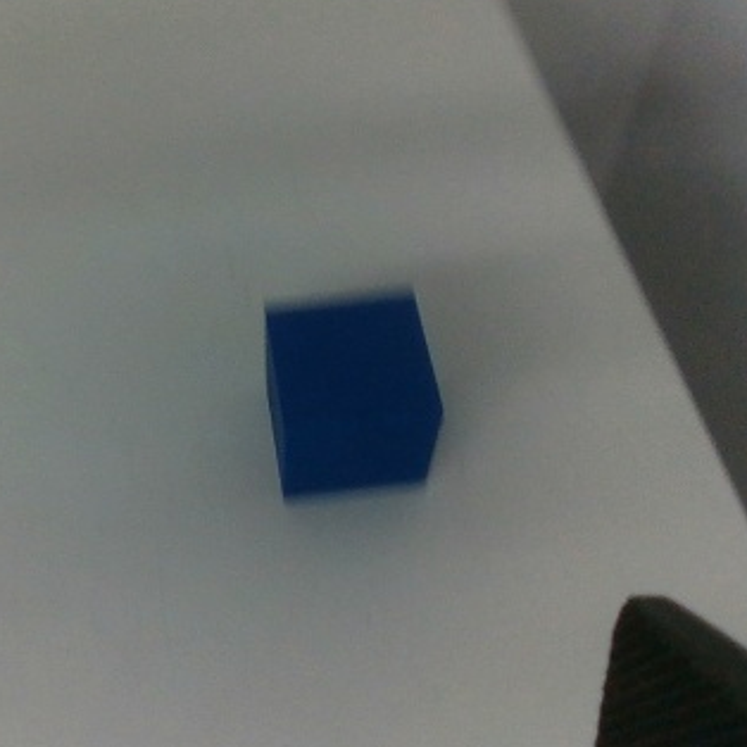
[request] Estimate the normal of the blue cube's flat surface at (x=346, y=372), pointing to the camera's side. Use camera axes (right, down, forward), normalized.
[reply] x=0.04, y=-0.58, z=-0.82
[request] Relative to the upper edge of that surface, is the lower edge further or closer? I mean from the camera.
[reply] closer
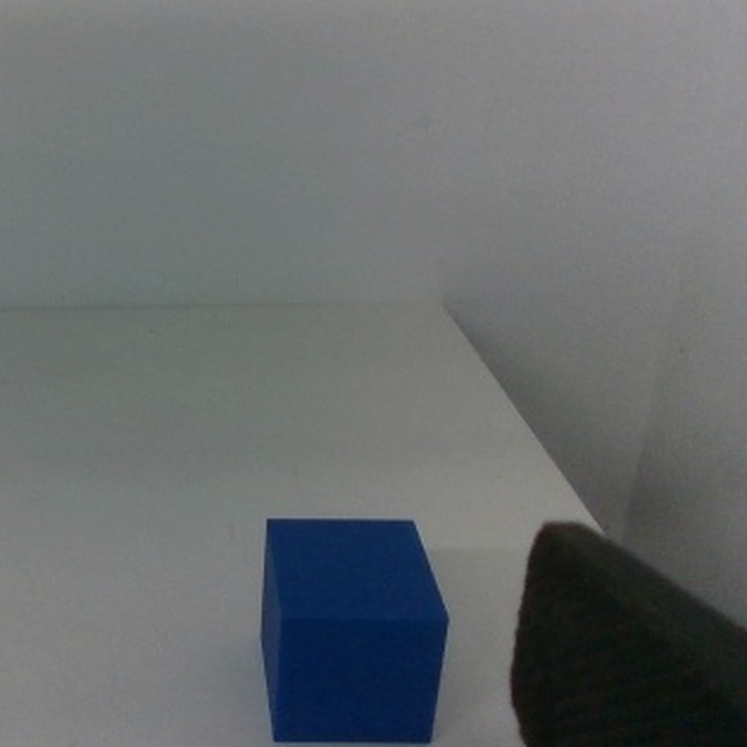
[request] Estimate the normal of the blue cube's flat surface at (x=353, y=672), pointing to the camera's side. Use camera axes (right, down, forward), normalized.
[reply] x=0.15, y=0.47, z=-0.87
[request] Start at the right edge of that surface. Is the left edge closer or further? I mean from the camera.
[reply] closer
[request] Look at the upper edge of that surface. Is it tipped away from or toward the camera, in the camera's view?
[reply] toward
